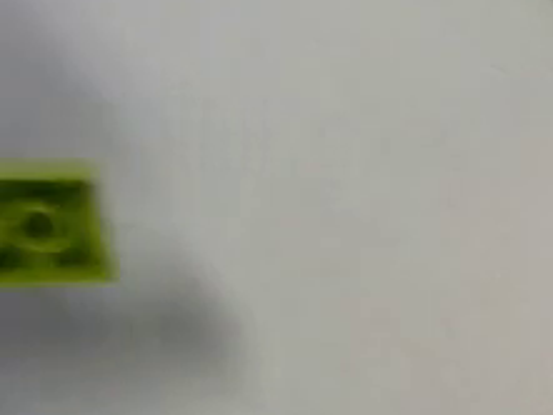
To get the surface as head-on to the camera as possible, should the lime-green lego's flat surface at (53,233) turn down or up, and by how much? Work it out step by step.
Normal (right, down, forward): [0.13, 0.24, -0.96]
Result: turn it 16 deg up

